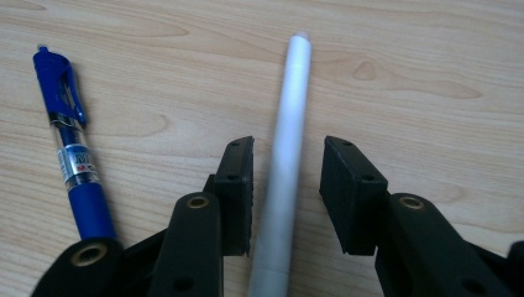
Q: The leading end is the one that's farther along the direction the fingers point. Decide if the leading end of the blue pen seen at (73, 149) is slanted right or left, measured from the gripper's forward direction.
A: left
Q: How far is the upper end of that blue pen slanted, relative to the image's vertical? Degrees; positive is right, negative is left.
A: -14
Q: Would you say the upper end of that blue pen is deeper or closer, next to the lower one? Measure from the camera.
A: deeper
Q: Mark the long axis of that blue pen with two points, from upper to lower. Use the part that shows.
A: (47, 46) and (98, 244)
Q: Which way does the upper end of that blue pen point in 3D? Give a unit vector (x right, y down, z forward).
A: [-0.50, -0.76, 0.42]
